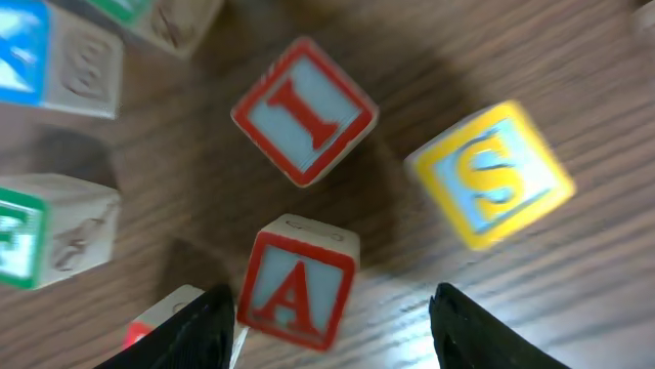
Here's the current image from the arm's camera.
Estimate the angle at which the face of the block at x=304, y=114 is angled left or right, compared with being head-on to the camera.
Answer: 11 deg left
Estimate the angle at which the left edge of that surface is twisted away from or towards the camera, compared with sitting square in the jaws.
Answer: 7 deg away
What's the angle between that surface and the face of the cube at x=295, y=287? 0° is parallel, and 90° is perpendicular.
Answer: 2 deg
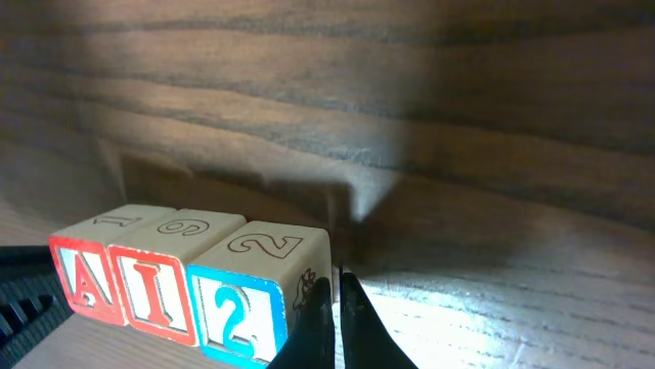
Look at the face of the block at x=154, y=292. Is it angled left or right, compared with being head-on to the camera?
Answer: left
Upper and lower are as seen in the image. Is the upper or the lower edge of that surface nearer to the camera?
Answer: upper
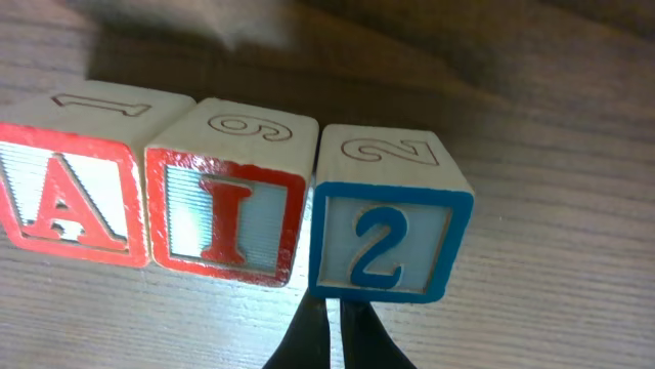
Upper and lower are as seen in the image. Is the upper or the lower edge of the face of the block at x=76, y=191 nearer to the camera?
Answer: upper
